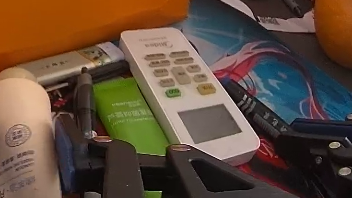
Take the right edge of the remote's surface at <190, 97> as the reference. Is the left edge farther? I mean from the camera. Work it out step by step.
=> Normal (right, down, forward): [0.27, -0.71, -0.65]
Result: no
